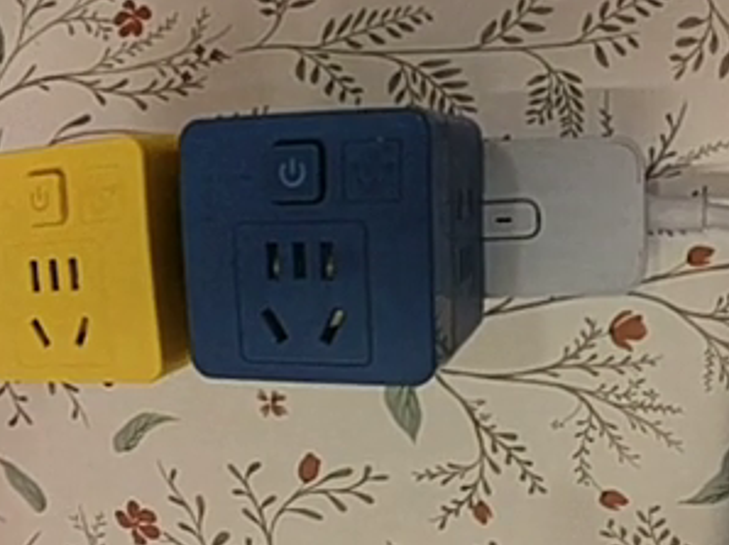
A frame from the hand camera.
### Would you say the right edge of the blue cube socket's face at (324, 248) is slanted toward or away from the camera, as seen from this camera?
toward the camera

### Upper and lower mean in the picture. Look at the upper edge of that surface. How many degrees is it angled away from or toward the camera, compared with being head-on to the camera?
6° toward the camera

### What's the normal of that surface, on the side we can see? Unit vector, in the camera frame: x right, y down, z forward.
[-0.29, 0.13, -0.95]

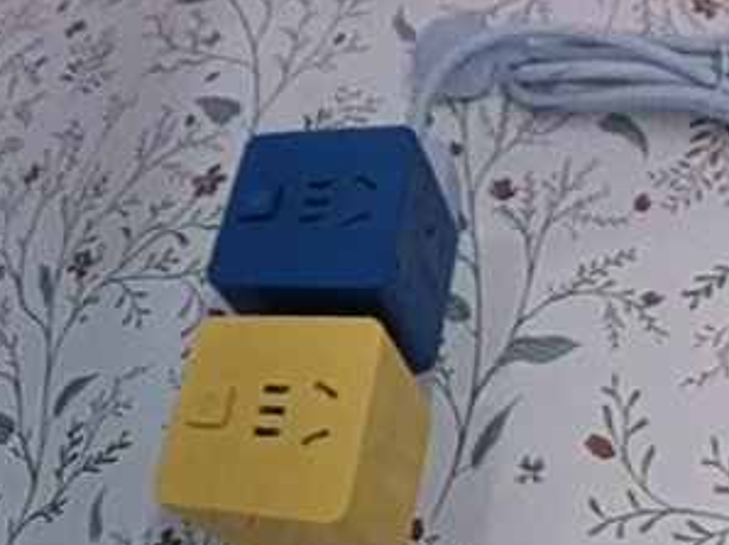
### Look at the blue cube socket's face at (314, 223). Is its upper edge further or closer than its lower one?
further

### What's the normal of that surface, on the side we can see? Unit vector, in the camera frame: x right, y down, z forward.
[-0.31, -0.50, -0.81]

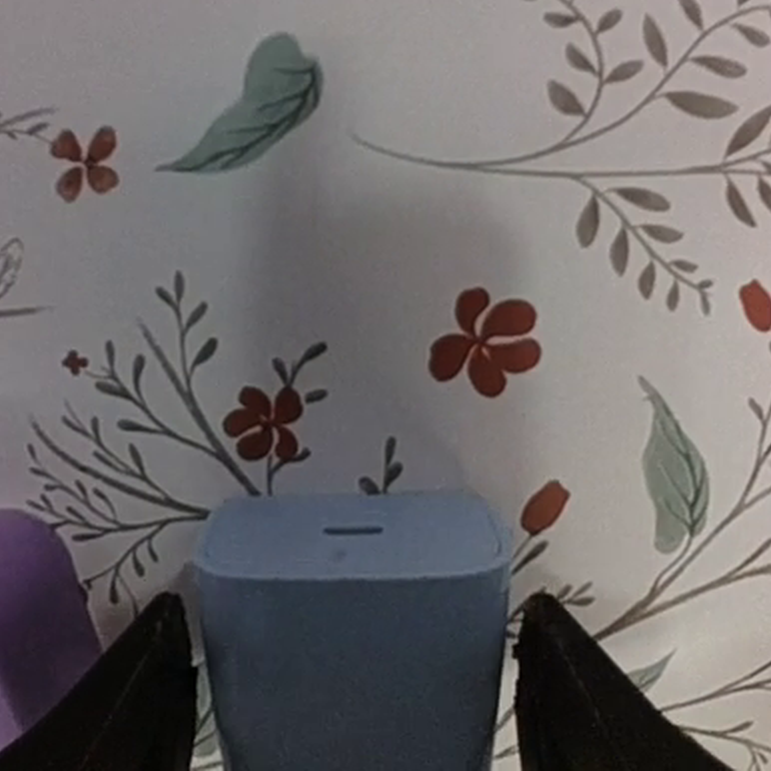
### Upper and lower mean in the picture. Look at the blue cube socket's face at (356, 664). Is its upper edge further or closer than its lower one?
closer

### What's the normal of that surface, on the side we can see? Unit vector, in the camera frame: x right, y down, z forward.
[0.03, 0.16, -0.99]

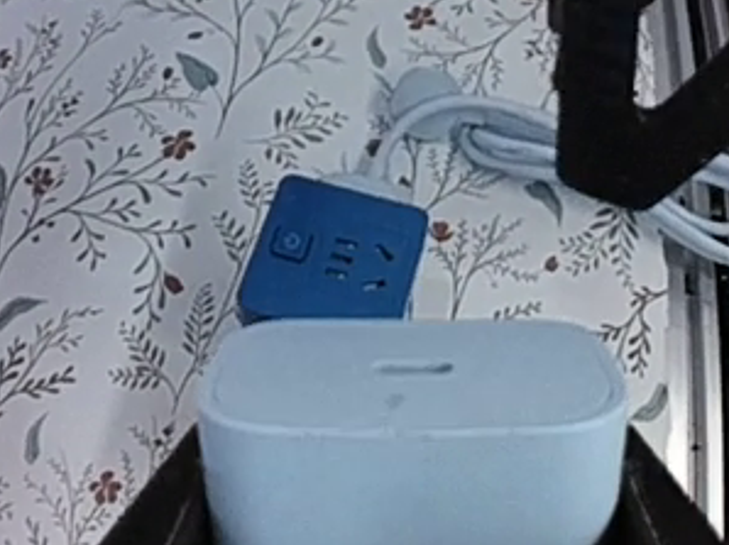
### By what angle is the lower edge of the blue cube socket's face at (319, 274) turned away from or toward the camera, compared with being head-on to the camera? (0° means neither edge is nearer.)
25° toward the camera

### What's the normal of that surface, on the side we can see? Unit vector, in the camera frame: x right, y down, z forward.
[0.04, -0.42, -0.91]

